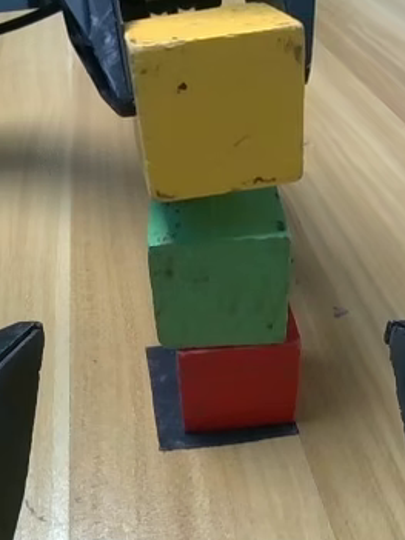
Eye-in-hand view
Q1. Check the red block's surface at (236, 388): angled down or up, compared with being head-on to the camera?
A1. down

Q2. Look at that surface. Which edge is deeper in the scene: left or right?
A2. right

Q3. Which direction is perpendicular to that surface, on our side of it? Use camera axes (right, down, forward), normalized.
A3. (0.12, 0.54, -0.83)

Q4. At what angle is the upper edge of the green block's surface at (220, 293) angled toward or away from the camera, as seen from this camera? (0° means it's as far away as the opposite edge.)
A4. toward by 36 degrees

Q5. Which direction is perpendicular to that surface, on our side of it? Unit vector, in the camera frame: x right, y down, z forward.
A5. (0.08, 0.56, -0.83)

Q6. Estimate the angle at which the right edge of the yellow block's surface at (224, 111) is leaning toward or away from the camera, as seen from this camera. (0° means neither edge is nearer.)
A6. away by 11 degrees

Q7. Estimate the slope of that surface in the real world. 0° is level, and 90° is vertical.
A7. 85 degrees

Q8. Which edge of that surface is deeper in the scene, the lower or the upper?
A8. lower

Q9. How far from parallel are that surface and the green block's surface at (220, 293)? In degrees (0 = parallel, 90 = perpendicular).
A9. 5 degrees

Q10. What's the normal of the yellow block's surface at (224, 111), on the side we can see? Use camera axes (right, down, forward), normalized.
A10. (0.15, 0.51, -0.85)

